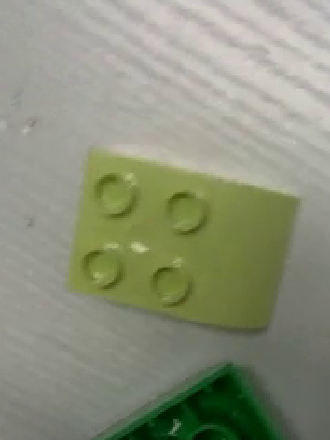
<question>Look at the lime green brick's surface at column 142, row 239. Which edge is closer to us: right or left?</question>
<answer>right</answer>
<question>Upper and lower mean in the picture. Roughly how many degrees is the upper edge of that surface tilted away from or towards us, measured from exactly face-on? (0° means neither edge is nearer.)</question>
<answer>6° towards</answer>
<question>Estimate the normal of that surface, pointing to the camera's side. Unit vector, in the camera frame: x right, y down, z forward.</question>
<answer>[-0.16, 0.07, -0.98]</answer>
